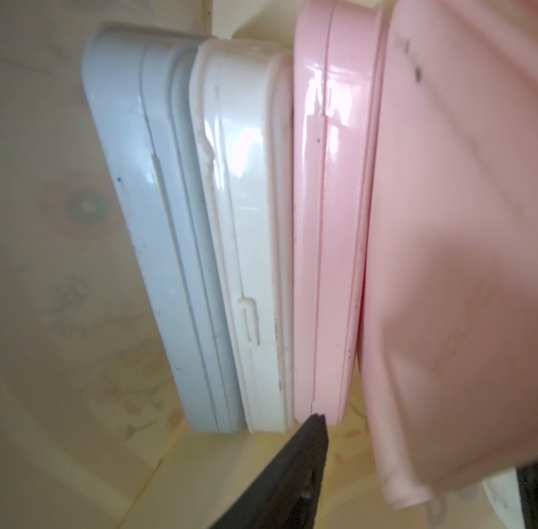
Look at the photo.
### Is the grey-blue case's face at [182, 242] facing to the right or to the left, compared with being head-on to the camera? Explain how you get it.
Normal (right, down, forward): x=-0.34, y=0.48, z=-0.81
Result: Left.

